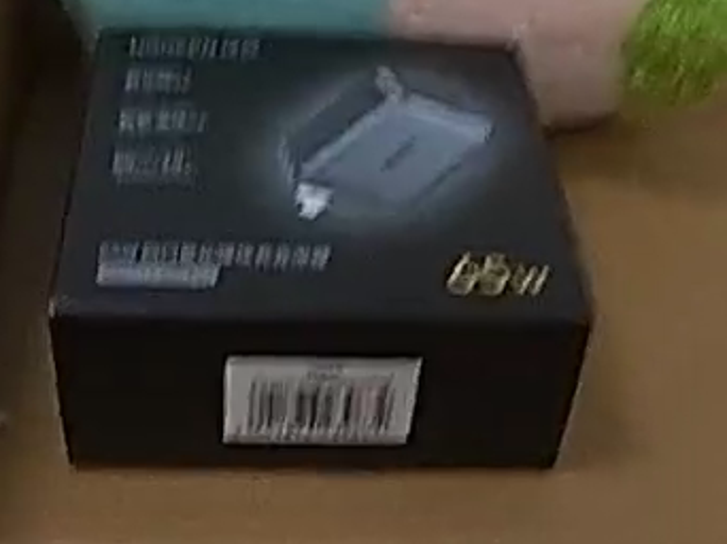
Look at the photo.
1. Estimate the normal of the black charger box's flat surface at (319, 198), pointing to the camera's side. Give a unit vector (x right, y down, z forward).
(0.09, -0.74, -0.67)
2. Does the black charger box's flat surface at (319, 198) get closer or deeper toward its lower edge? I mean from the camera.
closer
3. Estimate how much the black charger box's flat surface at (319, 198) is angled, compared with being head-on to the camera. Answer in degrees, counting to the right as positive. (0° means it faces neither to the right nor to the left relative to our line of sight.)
6
